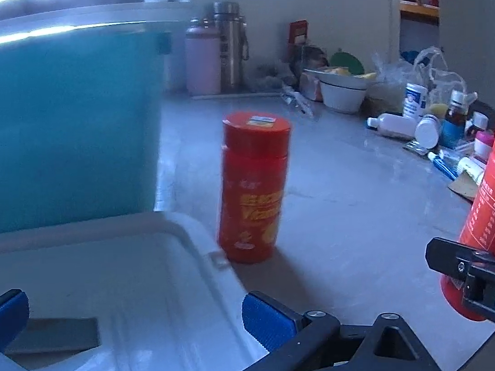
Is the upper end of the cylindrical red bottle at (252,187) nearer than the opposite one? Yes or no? Yes
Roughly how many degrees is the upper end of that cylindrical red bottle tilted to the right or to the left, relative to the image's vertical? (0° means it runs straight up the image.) Right by 6°
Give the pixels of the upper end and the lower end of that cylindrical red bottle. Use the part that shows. (258,112) and (243,262)
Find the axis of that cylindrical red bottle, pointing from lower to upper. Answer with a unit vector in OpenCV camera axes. [0.09, -0.91, -0.39]
